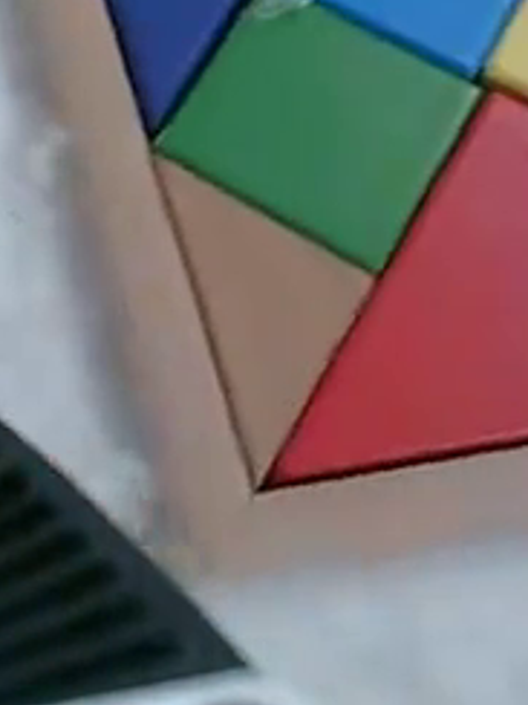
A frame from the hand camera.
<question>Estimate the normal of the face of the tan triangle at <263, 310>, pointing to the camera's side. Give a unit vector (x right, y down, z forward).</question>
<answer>(0.15, -0.25, -0.96)</answer>
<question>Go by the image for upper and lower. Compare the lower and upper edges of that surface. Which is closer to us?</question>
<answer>the lower edge</answer>
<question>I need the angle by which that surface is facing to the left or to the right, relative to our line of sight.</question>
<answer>9 degrees to the right</answer>
